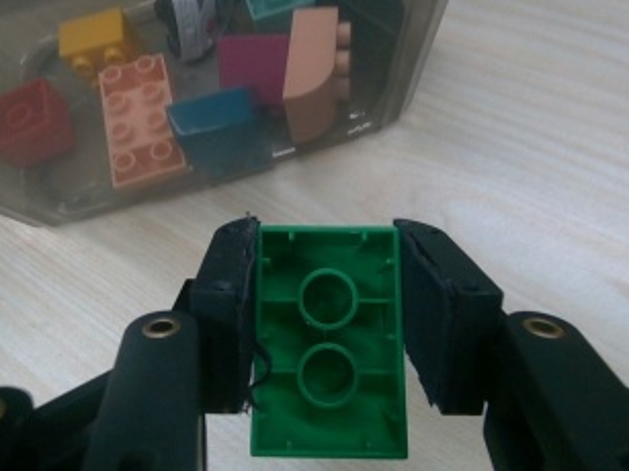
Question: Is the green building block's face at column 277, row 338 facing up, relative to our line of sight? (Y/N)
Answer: Y

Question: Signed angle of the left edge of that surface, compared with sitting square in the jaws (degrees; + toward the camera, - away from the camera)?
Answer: 0

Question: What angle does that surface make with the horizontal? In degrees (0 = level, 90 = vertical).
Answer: 8°

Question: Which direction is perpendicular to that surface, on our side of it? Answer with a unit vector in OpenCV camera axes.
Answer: [0.06, -0.37, -0.93]

